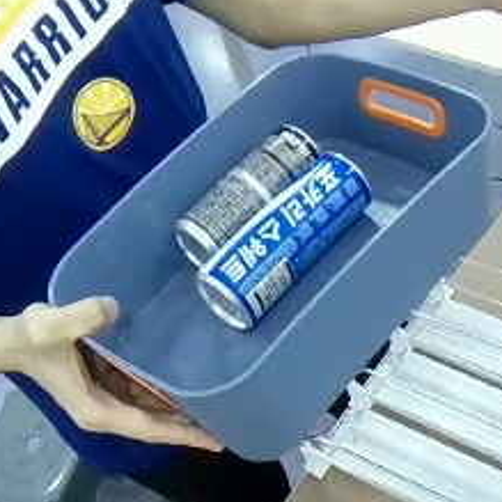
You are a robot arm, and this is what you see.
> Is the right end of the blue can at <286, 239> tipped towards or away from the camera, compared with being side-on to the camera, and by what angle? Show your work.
Ends: right <362, 172>; left <212, 308>
Axis, left to right (right, down, forward): x=0.70, y=-0.63, z=0.34
Result: 23° away from the camera
